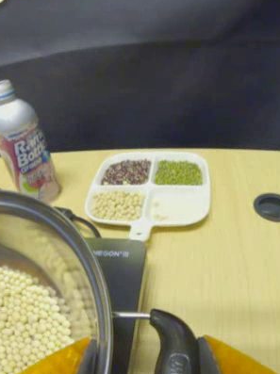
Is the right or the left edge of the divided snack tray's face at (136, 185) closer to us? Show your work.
Normal (right, down, forward): x=-0.15, y=-0.78, z=-0.61
Result: Right.
